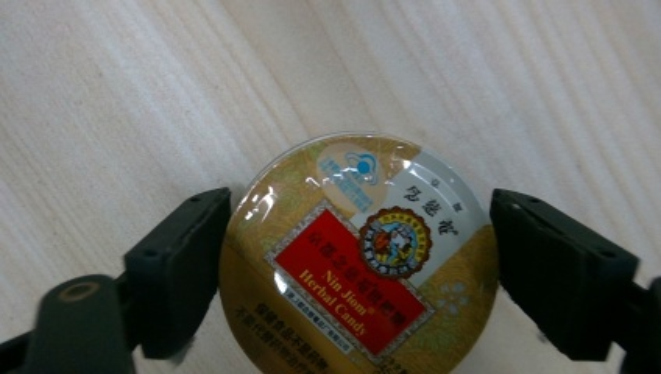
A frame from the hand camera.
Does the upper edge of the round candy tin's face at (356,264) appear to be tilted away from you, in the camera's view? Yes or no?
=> No.
